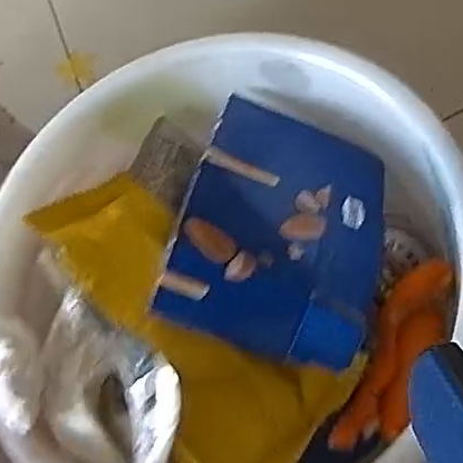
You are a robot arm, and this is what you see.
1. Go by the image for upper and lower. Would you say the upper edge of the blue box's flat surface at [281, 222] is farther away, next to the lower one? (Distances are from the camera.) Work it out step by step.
Normal (right, down, forward): x=0.23, y=-0.59, z=-0.77
Result: yes
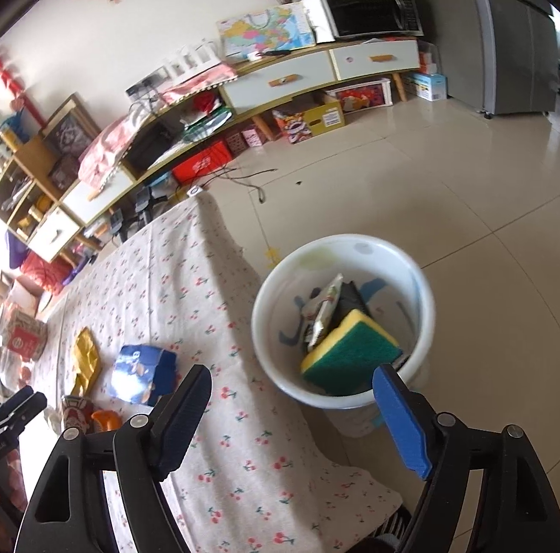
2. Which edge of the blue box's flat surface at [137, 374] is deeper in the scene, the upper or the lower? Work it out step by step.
Normal (right, down, forward): x=-0.39, y=-0.56, z=-0.73
Result: upper
